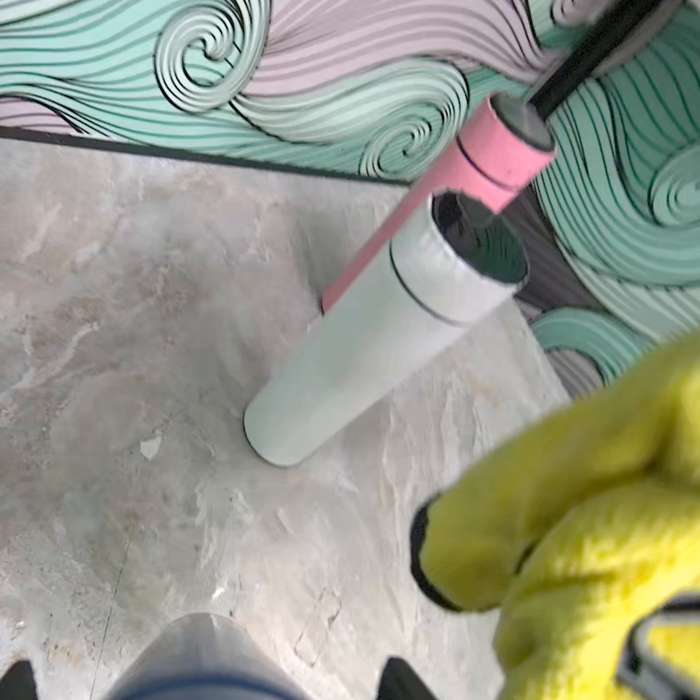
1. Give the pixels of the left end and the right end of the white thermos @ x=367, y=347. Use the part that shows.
x=258, y=454 and x=499, y=219
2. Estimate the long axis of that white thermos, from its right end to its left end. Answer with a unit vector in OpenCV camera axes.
(-0.54, 0.53, 0.66)
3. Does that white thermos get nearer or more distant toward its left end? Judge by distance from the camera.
More distant.
